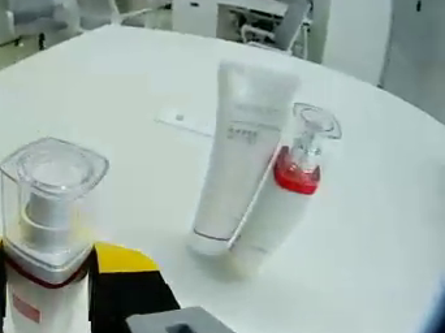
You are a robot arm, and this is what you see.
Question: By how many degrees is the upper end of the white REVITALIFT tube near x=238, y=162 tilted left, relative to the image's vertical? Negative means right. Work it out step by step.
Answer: Ends: upper x=262, y=67; lower x=199, y=251
Result: -19

